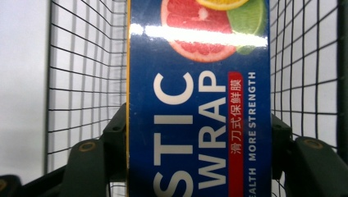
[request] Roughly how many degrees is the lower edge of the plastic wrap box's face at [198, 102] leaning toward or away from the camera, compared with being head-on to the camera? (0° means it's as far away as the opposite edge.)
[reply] 2 degrees away.
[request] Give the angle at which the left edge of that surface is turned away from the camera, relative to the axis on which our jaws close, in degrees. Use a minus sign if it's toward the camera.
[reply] 2
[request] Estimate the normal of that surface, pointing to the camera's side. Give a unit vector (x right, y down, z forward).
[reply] [-0.02, 0.01, -1.00]
